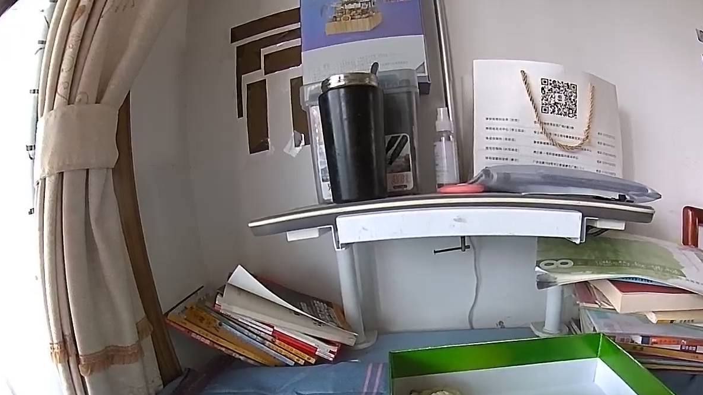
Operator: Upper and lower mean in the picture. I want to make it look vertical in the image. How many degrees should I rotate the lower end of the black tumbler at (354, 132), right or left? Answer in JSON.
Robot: {"turn": "left", "degrees": 5}
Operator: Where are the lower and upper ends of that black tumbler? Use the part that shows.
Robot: (361, 201) and (349, 64)
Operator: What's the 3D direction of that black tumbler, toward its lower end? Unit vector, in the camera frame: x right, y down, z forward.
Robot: (0.11, 0.99, 0.04)
